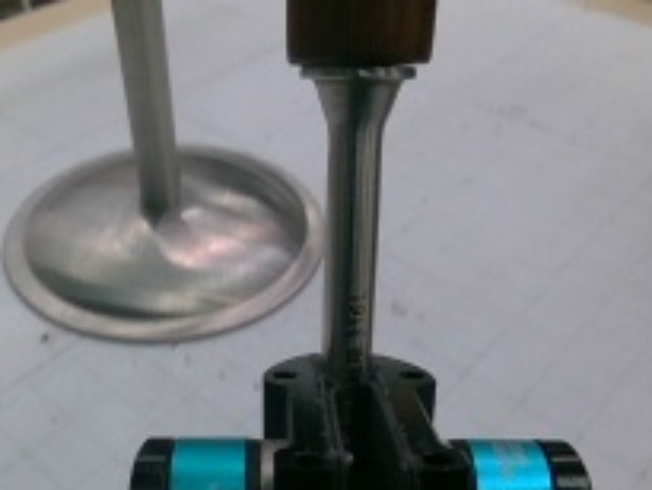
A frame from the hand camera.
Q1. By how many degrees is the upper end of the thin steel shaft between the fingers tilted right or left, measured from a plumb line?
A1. 7° left

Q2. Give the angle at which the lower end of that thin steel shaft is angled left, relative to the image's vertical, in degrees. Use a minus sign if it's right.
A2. 1

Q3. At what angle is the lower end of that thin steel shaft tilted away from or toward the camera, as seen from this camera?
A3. 1° away from the camera

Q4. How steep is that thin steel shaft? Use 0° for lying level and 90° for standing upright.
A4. 55°

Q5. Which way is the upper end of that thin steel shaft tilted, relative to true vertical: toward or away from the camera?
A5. Away from the camera

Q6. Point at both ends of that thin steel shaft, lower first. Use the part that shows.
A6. <349, 380> and <356, 67>

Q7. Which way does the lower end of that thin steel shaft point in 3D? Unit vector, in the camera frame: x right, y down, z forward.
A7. x=-0.01, y=1.00, z=0.03

